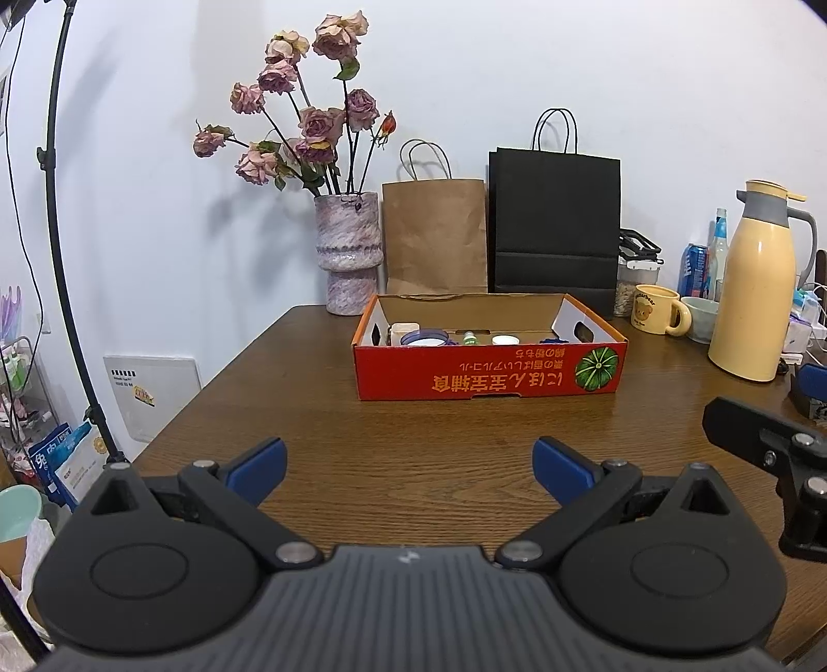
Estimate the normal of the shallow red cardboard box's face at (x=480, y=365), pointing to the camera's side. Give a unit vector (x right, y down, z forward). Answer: x=-0.01, y=0.41, z=-0.91
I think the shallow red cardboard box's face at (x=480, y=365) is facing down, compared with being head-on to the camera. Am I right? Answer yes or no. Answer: Yes
